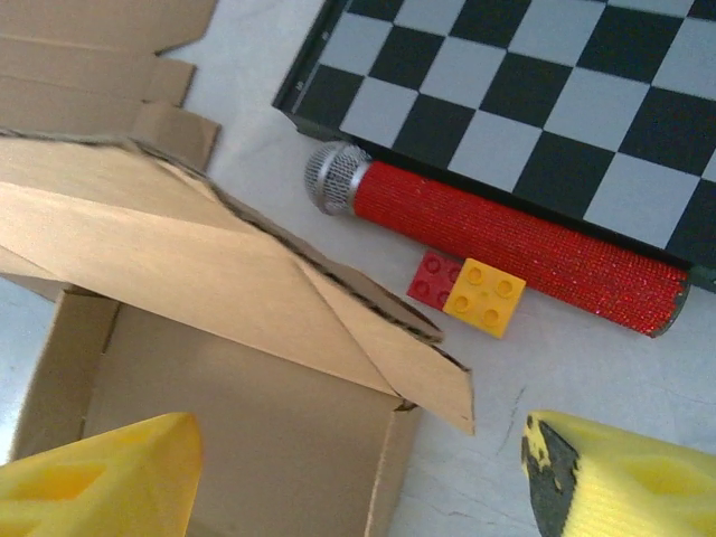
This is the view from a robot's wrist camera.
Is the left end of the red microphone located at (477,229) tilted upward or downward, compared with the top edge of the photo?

Up

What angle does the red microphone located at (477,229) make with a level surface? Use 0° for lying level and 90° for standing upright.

2 degrees

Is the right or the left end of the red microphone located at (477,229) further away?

Left

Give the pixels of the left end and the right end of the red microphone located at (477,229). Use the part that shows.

(307,166) and (681,306)

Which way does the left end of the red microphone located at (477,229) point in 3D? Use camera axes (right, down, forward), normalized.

[-0.86, -0.38, 0.33]

